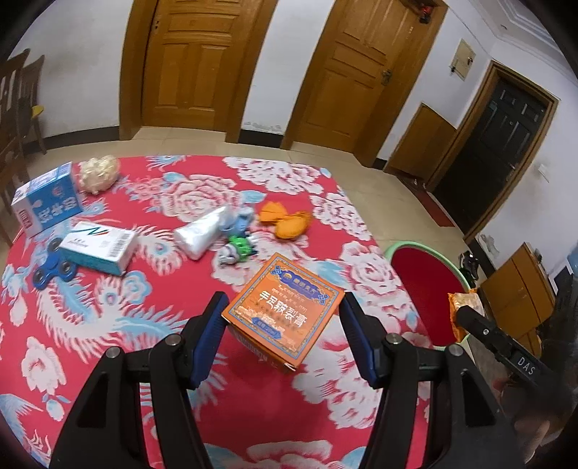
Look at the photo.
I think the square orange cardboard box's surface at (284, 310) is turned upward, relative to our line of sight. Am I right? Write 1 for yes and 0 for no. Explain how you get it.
Normal (right, down, forward): (0.11, -0.66, -0.74)
Result: 1
